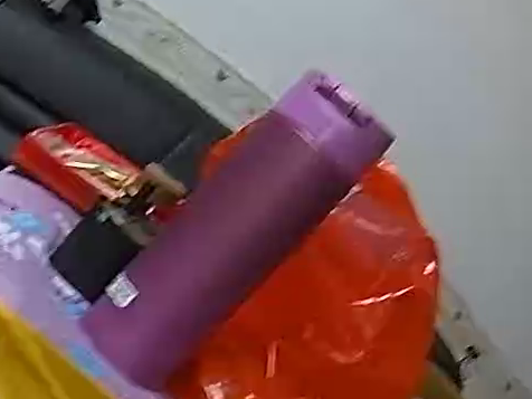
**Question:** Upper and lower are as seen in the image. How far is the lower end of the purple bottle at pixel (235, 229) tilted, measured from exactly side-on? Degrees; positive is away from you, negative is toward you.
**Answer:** -1

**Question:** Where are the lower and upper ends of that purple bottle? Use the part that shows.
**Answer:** (113, 365) and (353, 96)

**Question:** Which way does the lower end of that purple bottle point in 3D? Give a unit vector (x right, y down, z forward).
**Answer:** [-0.67, 0.74, -0.09]

